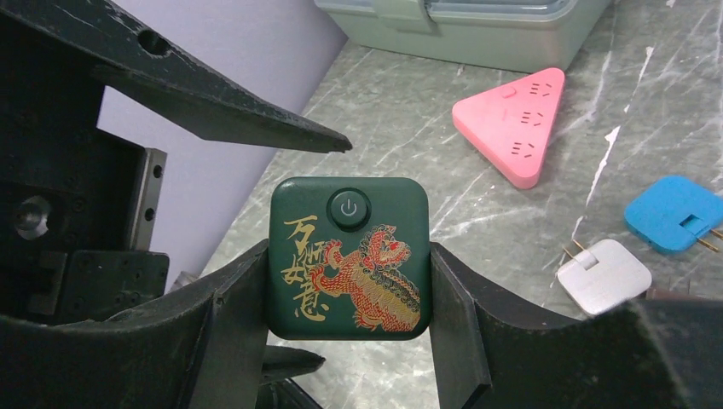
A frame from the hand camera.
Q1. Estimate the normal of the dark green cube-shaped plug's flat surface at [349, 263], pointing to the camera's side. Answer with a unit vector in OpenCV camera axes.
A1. x=-0.03, y=-0.20, z=-0.98

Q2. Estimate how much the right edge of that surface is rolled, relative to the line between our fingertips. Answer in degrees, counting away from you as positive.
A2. -1

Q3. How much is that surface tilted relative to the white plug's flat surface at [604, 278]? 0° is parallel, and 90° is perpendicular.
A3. 33°

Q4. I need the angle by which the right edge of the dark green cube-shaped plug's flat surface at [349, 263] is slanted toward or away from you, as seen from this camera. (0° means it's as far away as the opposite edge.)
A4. 4° toward

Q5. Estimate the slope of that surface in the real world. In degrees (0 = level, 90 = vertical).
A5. 32°

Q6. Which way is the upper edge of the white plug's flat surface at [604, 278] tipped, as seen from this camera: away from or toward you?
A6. away

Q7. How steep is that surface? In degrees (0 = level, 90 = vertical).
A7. 1°

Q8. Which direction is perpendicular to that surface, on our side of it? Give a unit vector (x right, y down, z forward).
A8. x=-0.49, y=-0.44, z=-0.75

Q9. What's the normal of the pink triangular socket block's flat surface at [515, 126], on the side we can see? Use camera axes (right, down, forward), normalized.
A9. x=-0.33, y=-0.39, z=-0.86

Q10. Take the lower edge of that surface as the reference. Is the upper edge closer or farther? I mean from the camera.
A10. farther

